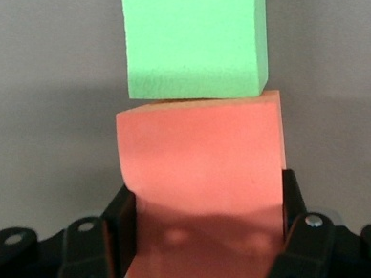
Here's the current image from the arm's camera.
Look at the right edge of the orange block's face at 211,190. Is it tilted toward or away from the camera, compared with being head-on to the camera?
toward
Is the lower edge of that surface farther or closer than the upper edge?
farther
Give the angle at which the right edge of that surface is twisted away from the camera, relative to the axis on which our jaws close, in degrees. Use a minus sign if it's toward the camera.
-5
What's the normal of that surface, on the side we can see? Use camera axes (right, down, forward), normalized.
x=-0.21, y=0.23, z=-0.95
